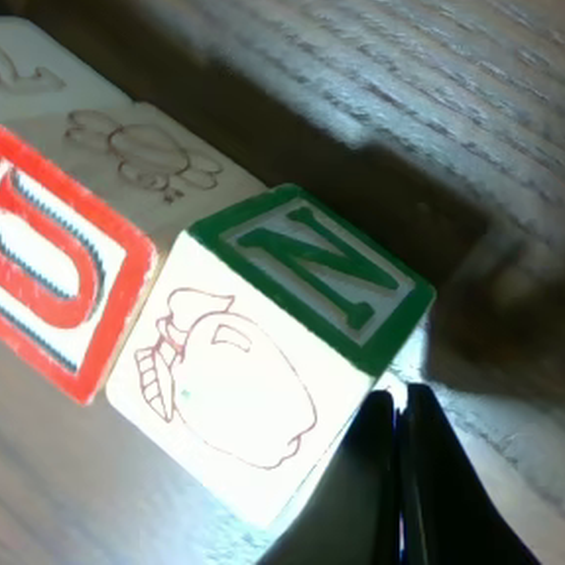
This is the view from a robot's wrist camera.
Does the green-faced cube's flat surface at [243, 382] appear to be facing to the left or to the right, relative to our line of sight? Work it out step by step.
Normal (right, down, forward): [-0.43, 0.27, -0.86]
Result: Left.
